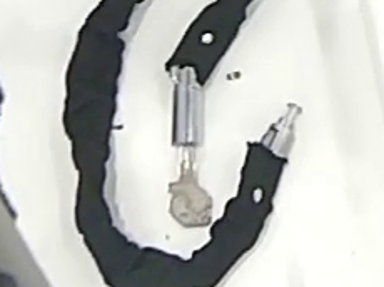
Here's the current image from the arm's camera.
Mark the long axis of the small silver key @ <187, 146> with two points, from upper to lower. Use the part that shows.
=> <186, 67> and <188, 228>
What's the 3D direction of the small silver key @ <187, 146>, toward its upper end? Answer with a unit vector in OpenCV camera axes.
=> [-0.04, -0.99, 0.15]
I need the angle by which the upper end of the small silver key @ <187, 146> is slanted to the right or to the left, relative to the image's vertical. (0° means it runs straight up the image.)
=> Left by 1 degree
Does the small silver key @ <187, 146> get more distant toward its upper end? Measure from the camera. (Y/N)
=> Y
